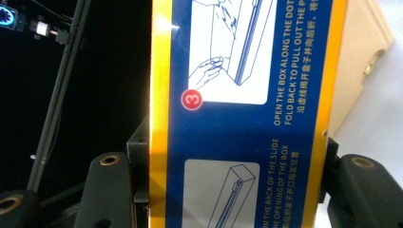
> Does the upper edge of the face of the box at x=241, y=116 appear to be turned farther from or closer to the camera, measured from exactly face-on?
closer to the camera
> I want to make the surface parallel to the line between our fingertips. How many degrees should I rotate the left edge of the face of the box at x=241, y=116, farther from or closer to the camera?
turn it 3 degrees closer to the camera
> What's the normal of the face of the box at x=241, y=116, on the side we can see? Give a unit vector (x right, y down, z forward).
x=-0.04, y=0.17, z=-0.99
